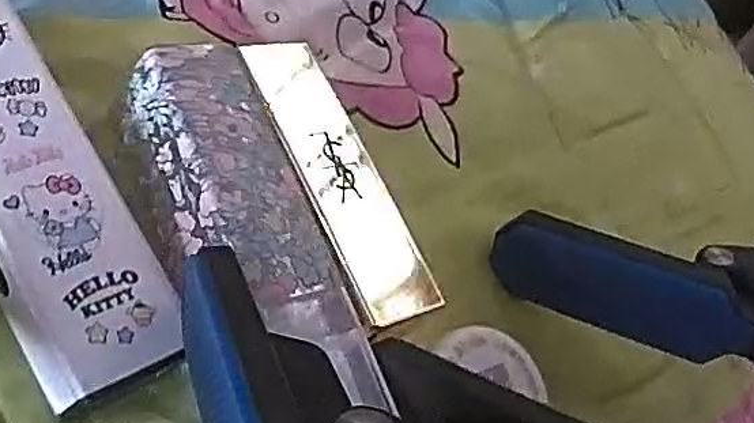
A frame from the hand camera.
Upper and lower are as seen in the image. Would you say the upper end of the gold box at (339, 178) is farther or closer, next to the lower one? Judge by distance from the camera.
farther

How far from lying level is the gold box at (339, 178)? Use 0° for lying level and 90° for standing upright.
0 degrees

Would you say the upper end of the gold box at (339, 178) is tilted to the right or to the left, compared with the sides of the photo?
left

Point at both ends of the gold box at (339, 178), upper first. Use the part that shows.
(267, 33) and (407, 324)

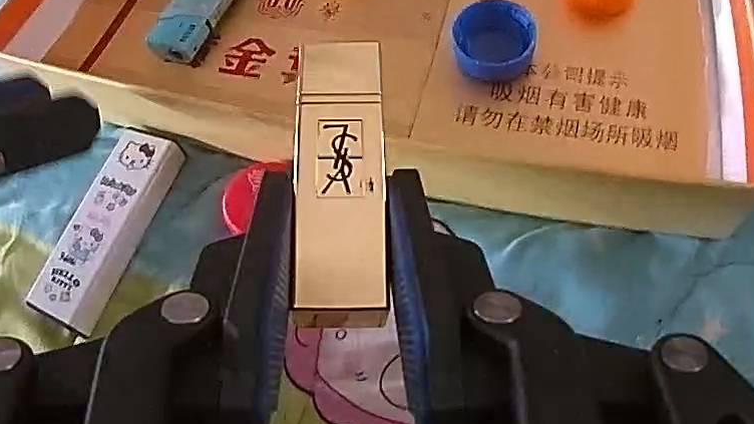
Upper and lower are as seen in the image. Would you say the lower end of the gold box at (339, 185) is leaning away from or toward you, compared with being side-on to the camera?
toward

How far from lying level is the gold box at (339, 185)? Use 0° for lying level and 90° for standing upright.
4 degrees

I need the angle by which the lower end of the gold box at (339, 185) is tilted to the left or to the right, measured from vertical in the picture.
right by 2 degrees

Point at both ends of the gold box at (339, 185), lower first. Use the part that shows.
(344, 327) and (334, 42)

